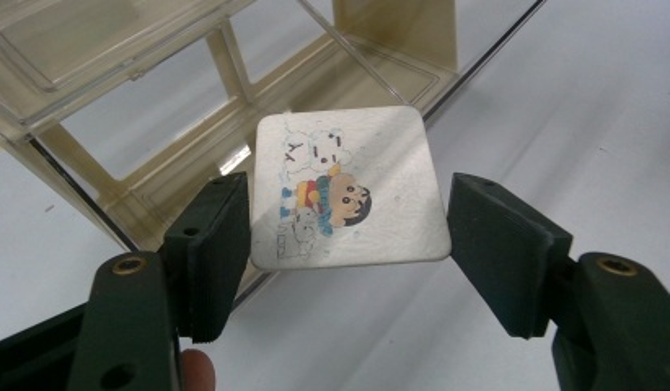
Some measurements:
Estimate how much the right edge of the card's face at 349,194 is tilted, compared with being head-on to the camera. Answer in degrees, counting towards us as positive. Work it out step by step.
Normal (right, down, forward): x=0.02, y=-0.46, z=-0.89
Result: -3
